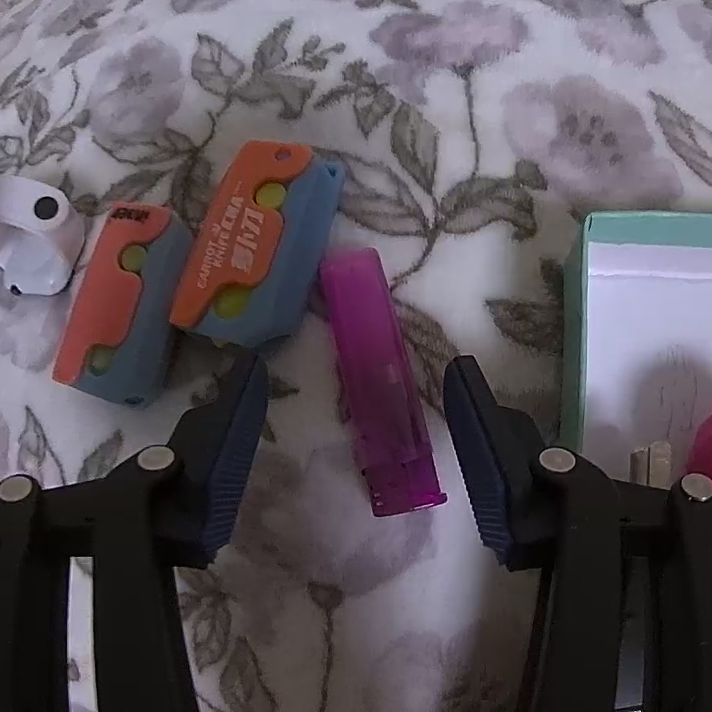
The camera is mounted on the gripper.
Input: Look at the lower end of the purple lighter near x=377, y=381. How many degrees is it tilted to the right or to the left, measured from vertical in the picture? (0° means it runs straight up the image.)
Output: to the right by 13°
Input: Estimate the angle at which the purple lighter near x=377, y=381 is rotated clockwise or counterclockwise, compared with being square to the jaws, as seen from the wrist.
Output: counterclockwise by 16°
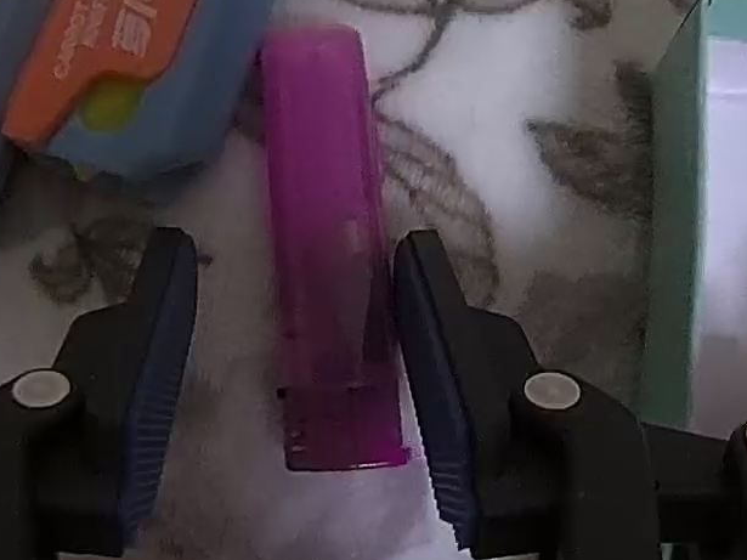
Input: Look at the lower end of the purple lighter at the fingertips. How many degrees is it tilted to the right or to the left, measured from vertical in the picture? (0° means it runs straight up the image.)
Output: to the right by 5°
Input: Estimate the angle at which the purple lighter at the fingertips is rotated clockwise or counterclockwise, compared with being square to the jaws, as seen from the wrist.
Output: counterclockwise by 5°
